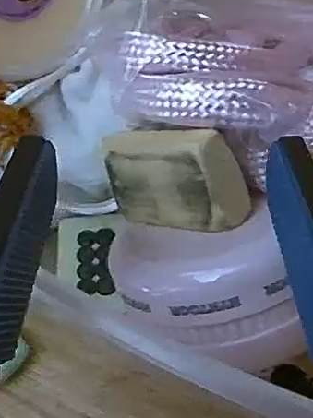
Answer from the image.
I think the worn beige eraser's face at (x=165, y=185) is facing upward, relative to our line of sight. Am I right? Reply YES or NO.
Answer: NO
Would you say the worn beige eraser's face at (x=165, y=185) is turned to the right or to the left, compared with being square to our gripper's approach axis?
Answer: Left
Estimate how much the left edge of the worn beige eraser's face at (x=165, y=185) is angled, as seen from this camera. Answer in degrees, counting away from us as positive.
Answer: 44
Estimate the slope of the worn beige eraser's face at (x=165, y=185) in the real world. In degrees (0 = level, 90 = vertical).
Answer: 60°
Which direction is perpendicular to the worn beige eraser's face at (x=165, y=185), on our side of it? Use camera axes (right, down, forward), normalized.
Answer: x=-0.68, y=0.34, z=-0.66
